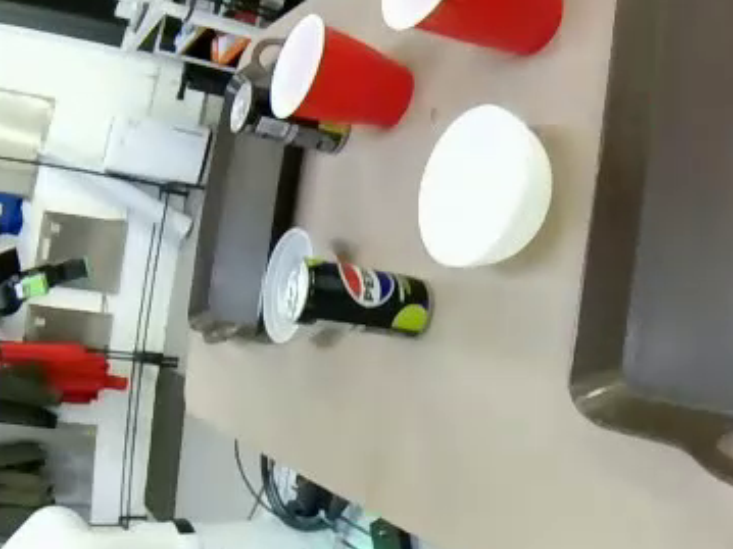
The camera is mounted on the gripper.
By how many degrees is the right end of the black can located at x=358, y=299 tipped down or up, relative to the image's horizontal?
down by 11°

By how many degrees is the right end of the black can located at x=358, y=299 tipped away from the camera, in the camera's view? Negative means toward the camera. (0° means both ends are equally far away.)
27

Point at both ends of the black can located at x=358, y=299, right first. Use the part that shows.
x=431, y=313 and x=285, y=284

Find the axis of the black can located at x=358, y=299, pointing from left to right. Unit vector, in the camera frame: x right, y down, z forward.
[0.87, 0.19, 0.46]

